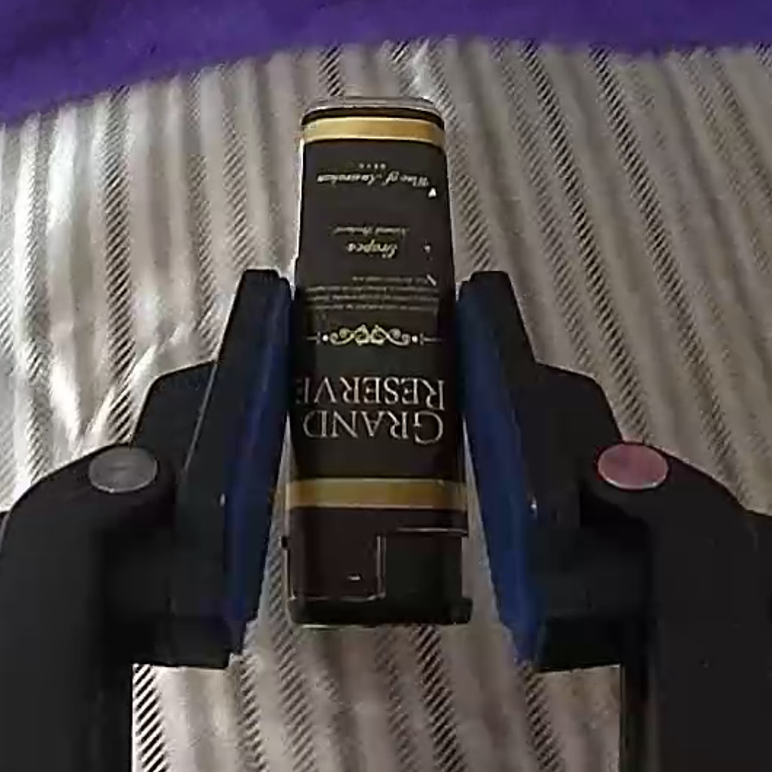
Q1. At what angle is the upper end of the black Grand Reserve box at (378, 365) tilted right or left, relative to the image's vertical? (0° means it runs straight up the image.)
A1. left by 1 deg

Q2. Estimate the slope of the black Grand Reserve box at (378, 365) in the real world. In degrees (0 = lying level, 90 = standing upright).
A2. 4 deg

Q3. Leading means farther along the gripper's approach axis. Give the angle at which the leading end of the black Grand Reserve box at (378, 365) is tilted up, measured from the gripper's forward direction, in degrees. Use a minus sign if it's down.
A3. 42

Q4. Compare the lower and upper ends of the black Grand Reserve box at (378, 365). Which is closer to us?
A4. the lower end

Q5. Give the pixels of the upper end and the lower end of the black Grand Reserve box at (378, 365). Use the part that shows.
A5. (372, 101) and (383, 627)

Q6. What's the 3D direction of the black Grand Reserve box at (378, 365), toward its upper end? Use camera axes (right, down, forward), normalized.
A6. x=-0.02, y=-0.98, z=0.22

